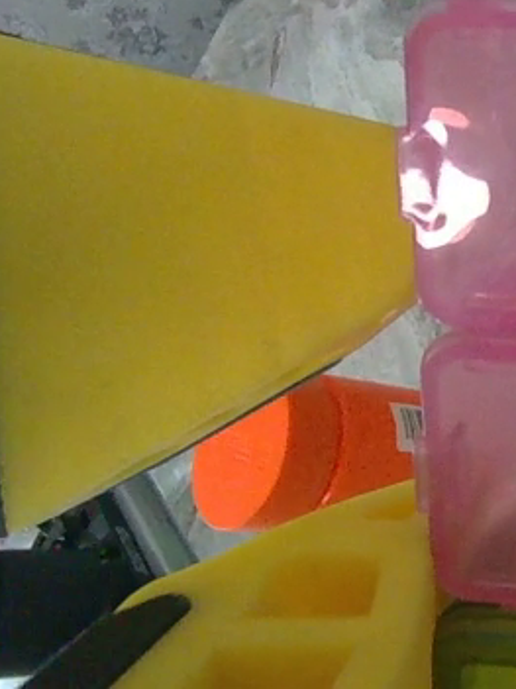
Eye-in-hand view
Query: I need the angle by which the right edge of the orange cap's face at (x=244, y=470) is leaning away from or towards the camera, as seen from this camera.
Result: Towards the camera by 56 degrees
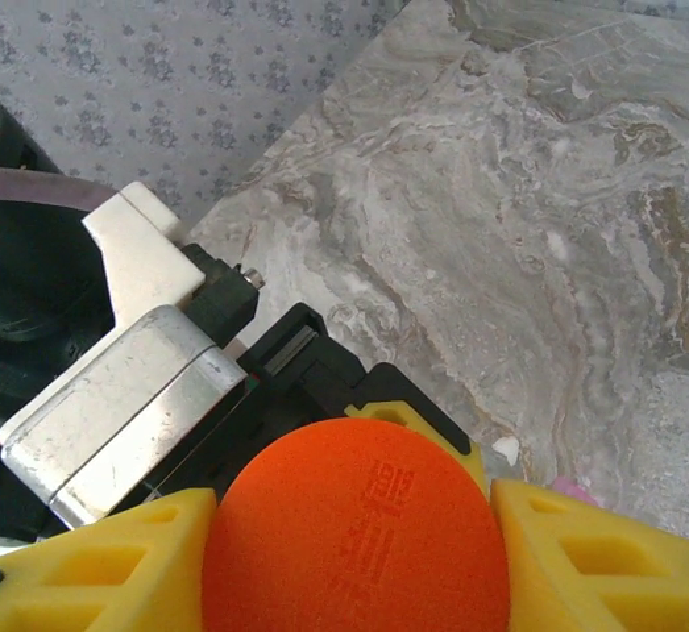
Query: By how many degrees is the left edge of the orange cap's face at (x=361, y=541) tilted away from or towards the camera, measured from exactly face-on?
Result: 0 degrees
